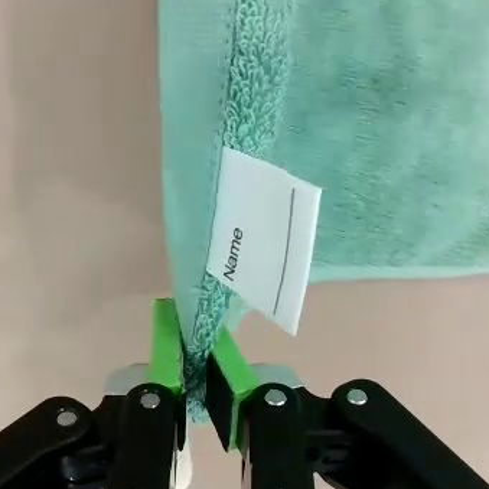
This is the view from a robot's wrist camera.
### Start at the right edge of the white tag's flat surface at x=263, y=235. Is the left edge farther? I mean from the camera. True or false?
true

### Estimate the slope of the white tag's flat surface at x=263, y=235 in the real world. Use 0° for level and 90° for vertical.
50°

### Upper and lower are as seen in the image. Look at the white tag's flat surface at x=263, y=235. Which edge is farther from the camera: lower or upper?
lower

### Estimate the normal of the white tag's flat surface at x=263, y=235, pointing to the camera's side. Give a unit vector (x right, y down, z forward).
[-0.64, 0.14, -0.75]

